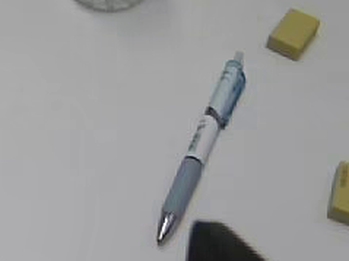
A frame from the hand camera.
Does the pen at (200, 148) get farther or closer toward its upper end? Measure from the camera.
farther
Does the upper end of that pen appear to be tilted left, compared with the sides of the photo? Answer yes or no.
no
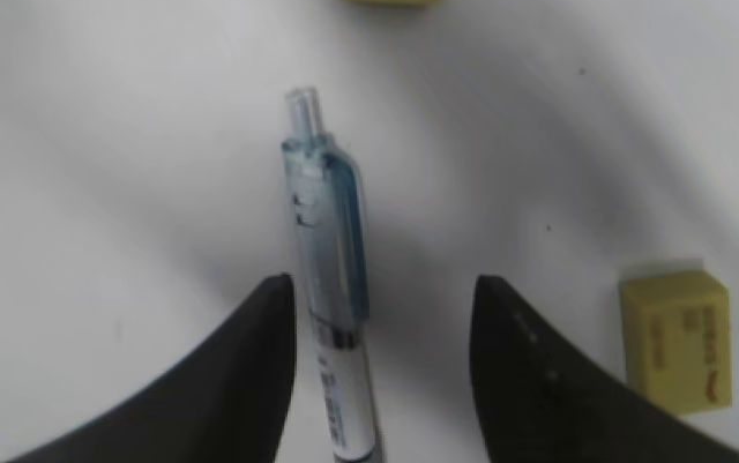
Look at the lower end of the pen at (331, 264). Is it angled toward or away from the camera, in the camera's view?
away from the camera
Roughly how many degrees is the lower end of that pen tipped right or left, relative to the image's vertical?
8° right
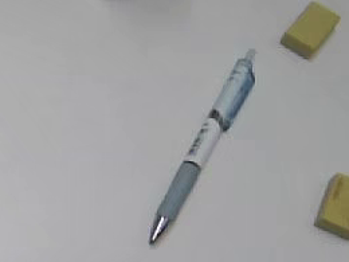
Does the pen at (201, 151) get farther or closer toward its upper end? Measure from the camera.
farther
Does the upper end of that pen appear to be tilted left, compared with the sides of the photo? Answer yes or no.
no
